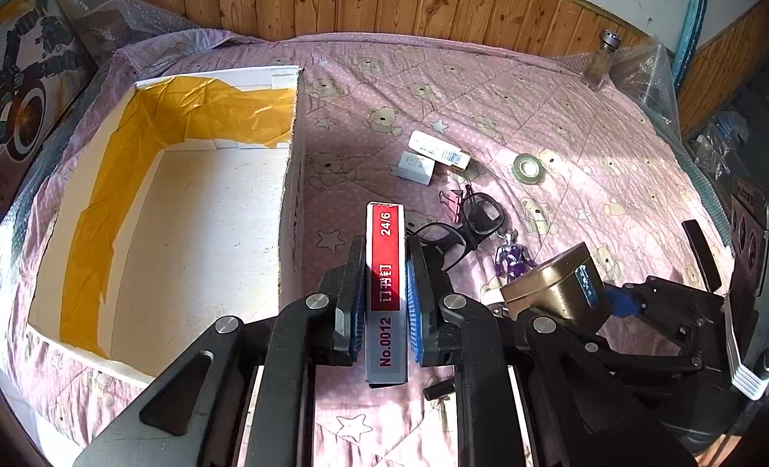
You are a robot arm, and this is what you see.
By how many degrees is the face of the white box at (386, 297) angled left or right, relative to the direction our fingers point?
1 degree left
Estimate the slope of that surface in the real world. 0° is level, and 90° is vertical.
23 degrees
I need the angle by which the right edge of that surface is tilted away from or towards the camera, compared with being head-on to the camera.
0 degrees
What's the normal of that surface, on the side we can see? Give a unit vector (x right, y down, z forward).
x=0.00, y=-0.15, z=-0.99
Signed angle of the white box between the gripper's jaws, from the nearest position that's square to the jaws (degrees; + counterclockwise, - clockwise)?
-1
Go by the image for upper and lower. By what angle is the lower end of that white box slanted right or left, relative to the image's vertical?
1 degree left
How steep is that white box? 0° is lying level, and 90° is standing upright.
20 degrees
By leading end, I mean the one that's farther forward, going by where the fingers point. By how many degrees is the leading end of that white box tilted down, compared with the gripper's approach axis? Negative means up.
-52
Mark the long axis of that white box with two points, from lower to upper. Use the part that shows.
(385, 384) and (387, 203)
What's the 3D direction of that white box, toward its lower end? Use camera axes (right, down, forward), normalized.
x=-0.01, y=0.99, z=-0.17
